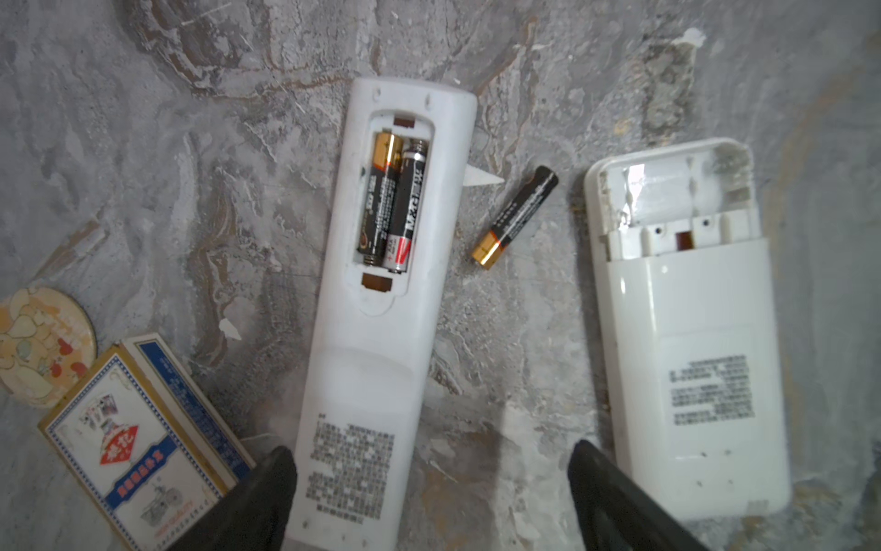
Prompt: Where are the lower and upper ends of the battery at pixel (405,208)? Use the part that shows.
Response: (393,272) and (418,138)

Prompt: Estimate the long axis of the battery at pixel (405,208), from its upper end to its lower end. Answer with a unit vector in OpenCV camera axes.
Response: [-0.21, 0.98, 0.05]

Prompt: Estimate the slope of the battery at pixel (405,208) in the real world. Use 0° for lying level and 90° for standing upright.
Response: 0°

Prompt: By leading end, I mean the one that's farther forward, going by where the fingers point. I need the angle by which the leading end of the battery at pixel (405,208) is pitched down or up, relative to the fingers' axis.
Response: 68° up

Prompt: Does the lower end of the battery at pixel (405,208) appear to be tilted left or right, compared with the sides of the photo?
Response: left

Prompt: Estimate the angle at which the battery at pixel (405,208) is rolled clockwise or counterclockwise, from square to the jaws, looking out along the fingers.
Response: 13° clockwise

